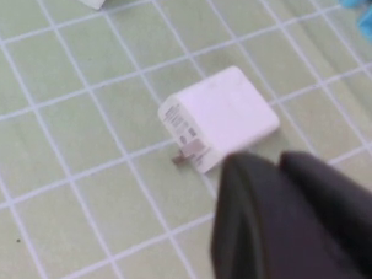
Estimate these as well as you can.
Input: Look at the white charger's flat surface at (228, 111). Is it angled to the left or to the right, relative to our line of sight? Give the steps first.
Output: Normal (right, down, forward): x=0.43, y=-0.39, z=-0.81
Result: Right.
